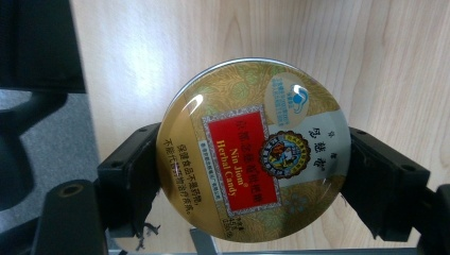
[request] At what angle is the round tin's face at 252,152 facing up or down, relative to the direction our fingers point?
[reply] 3 degrees up.
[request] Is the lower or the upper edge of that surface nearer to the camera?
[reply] Upper.
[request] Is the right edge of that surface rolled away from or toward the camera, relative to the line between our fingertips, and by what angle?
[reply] 0 degrees.
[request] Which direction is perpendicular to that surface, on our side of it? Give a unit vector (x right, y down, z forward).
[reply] [0.01, 0.25, -0.97]
